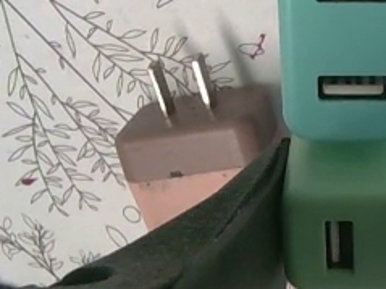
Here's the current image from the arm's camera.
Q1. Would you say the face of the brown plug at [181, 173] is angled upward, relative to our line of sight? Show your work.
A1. Normal (right, down, forward): [-0.40, 0.39, -0.83]
Result: no

